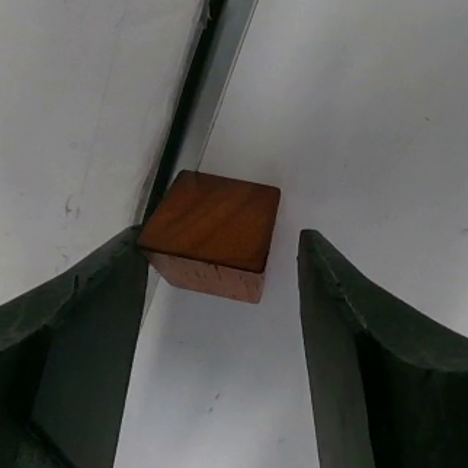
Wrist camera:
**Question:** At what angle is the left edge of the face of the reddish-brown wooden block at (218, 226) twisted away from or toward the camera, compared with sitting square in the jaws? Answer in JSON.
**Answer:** {"direction": "toward", "degrees": 5}

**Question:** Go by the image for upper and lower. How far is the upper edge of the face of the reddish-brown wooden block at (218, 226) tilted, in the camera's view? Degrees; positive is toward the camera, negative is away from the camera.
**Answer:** -54

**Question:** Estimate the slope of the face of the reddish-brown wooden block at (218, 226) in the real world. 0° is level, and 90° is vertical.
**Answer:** 86 degrees.

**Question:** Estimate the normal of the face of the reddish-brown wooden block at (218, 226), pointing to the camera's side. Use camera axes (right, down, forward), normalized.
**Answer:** [0.08, -0.80, -0.60]

